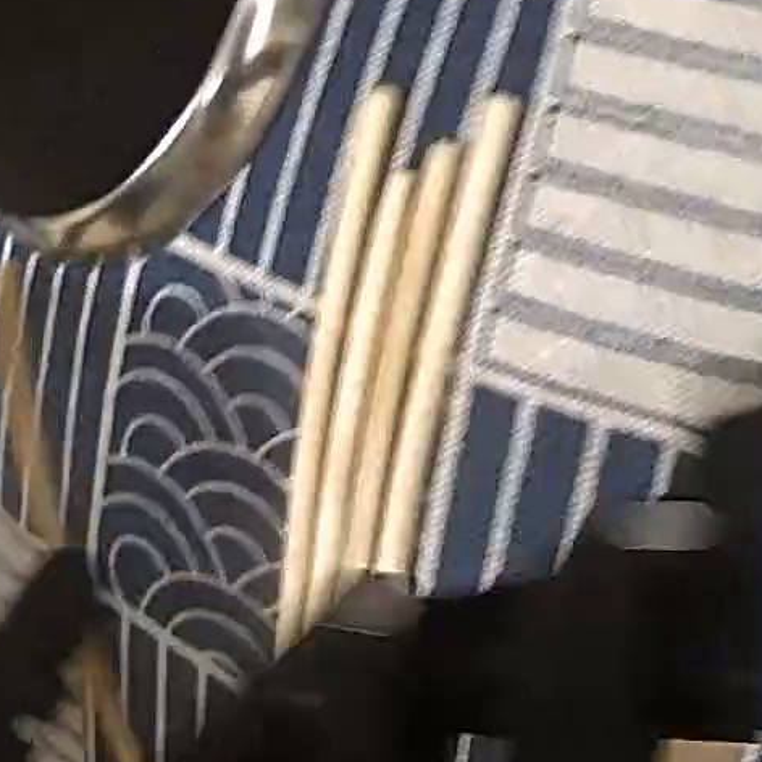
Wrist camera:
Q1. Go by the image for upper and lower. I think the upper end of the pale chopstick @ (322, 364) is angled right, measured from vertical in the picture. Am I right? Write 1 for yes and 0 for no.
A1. 1

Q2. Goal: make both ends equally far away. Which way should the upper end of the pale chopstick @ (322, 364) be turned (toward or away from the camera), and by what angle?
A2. turn it 11 degrees away from the camera

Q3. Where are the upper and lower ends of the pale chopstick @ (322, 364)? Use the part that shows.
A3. (384, 83) and (291, 649)

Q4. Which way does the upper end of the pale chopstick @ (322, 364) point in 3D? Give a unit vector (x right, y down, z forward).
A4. [0.20, -0.96, -0.18]

